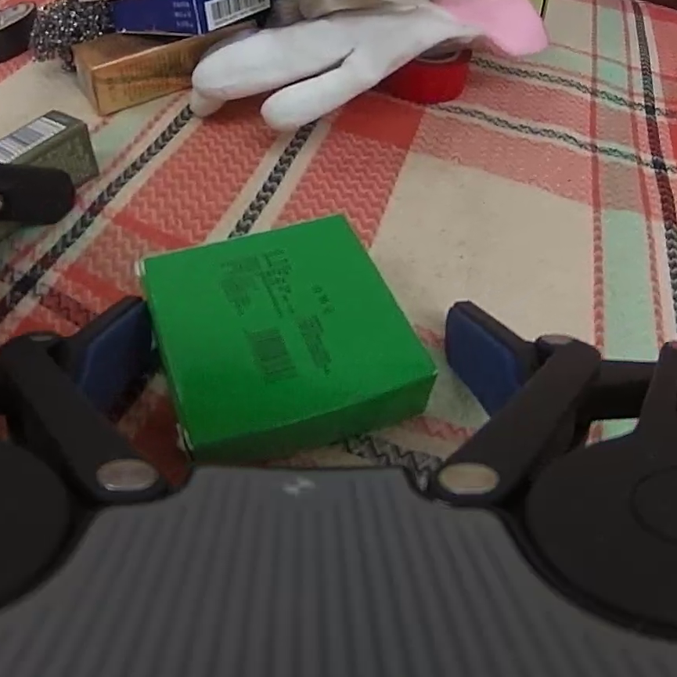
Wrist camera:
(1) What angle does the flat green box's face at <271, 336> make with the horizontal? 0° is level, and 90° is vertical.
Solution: 0°
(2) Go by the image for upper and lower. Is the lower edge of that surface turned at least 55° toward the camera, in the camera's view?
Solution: no
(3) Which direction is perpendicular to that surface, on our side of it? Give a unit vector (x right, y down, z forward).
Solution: [0.07, -0.55, -0.83]
